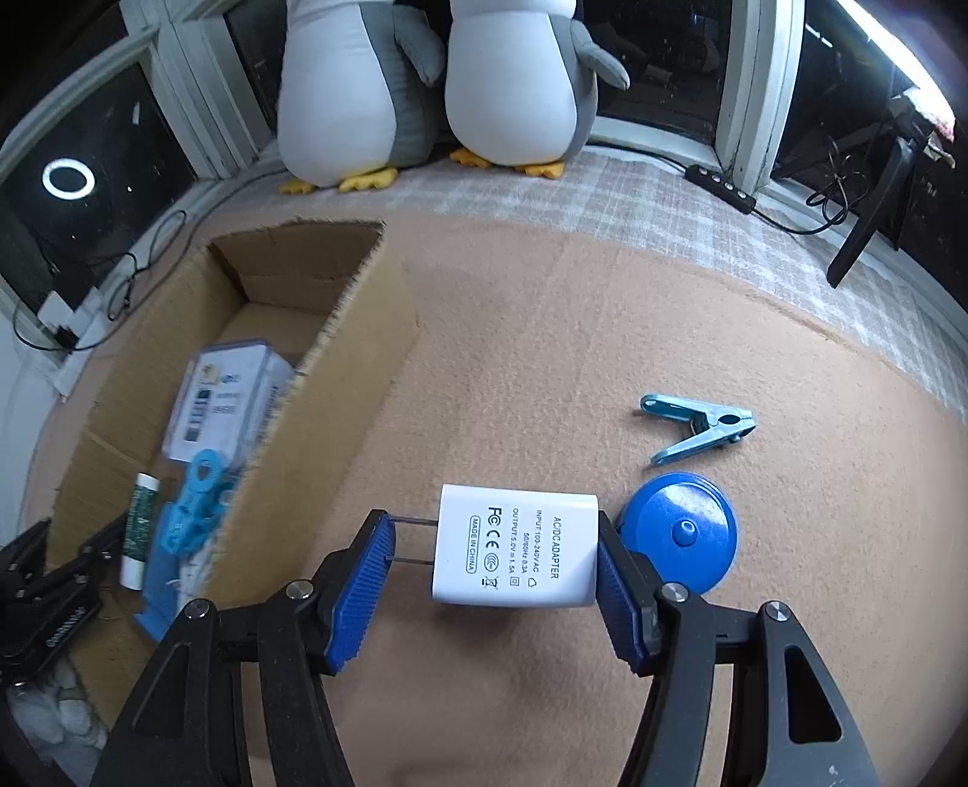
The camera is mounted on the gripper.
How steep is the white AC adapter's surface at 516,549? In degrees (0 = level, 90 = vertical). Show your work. Normal (right, down, forward): x=0.02, y=-0.46, z=-0.89
Up: x=-0.12, y=-0.50, z=-0.86
Result: 8 deg
